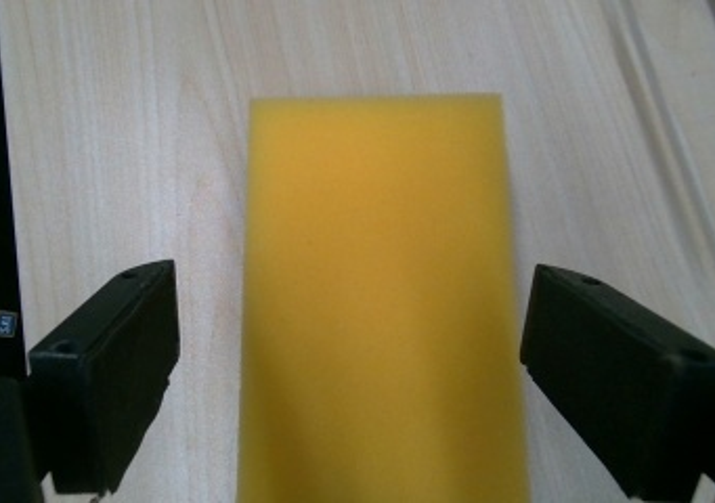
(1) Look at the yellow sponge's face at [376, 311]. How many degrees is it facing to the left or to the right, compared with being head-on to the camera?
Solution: 4 deg to the right.
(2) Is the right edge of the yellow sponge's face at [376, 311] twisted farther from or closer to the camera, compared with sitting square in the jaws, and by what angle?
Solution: 5 deg closer to the camera.
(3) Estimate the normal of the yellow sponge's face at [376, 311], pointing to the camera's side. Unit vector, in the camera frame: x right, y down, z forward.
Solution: [0.03, -0.16, -0.99]
